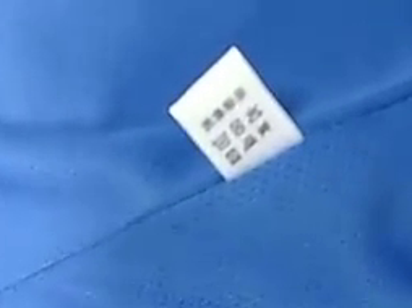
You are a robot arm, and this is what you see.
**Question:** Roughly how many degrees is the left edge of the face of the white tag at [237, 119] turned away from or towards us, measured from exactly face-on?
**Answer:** 6 degrees towards us.

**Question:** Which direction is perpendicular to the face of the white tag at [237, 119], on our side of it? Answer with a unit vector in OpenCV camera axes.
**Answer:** x=0.07, y=0.01, z=-1.00

